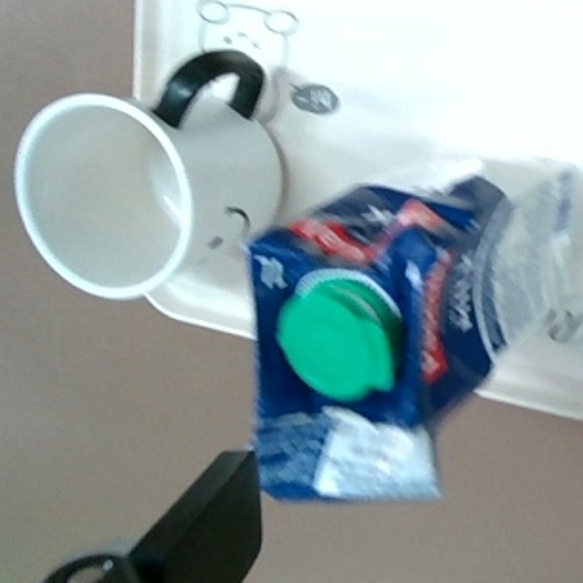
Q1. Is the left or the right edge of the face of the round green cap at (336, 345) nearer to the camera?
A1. the right edge

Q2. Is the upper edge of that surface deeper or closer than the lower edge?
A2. closer

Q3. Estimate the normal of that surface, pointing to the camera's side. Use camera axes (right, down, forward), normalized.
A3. x=-0.54, y=0.30, z=-0.79

